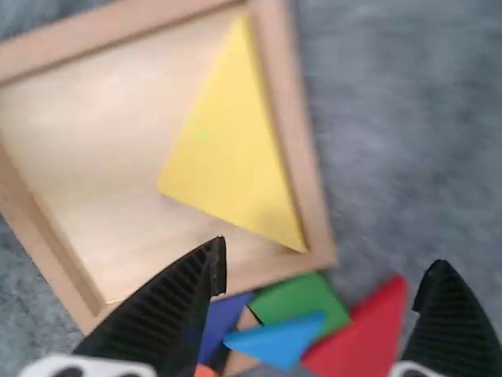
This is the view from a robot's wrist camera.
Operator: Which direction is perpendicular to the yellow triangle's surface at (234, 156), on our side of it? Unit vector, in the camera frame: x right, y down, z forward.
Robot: [0.00, 0.33, -0.94]
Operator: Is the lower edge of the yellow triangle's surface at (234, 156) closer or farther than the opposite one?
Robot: Farther.
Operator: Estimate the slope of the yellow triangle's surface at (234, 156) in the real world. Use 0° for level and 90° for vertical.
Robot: 4°.
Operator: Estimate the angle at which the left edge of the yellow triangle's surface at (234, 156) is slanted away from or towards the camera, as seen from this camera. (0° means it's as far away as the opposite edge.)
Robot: Away by 2°.
